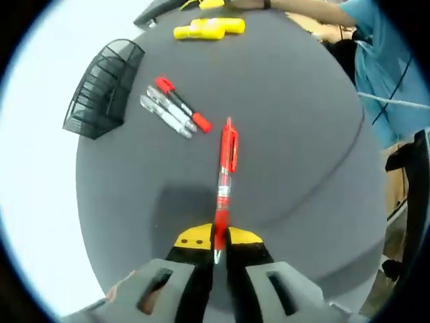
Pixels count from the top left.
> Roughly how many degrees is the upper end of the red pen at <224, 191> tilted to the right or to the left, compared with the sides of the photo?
5 degrees to the right
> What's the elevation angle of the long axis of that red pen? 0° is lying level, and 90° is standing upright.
1 degree
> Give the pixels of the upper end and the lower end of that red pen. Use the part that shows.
<230, 117> and <216, 263>
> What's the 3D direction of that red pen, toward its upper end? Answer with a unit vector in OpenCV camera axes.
x=0.10, y=-0.98, z=0.16
